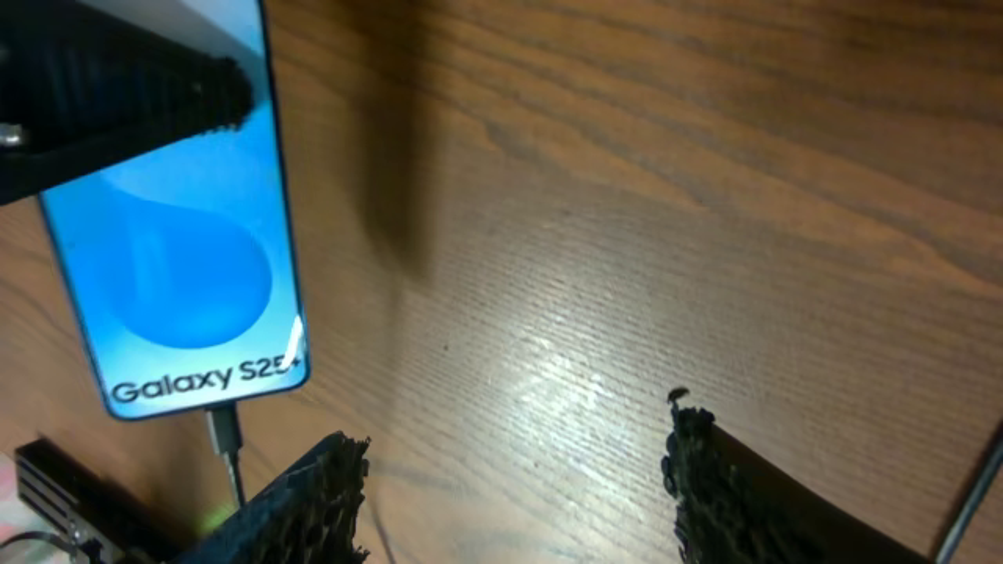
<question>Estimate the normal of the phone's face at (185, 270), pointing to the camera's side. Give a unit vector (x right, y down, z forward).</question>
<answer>[0.41, 0.38, -0.83]</answer>
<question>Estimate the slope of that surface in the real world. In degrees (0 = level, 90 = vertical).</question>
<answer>49 degrees</answer>
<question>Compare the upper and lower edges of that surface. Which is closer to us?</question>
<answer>the upper edge</answer>
